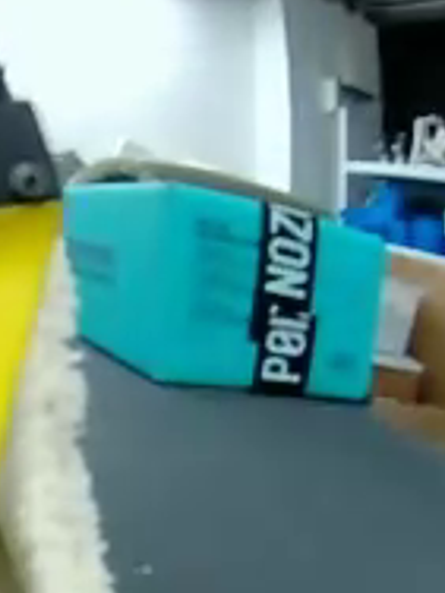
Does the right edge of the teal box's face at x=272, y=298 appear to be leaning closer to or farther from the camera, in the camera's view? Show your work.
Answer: Normal (right, down, forward): (0.53, 0.15, -0.84)
Result: farther
